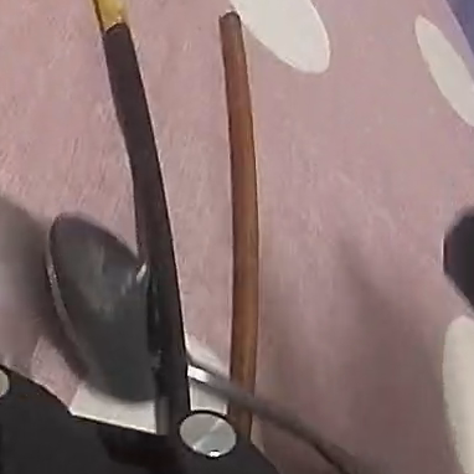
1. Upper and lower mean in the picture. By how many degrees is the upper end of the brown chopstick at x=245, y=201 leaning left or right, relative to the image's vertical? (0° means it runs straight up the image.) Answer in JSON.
{"direction": "left", "degrees": 2}
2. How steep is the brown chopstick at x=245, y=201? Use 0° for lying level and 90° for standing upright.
0°
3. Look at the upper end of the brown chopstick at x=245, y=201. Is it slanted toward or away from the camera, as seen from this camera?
away
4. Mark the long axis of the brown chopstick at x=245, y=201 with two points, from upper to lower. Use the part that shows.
x=227, y=12 and x=242, y=390
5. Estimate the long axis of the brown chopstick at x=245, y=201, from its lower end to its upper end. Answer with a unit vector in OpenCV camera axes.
[-0.04, -0.87, 0.50]
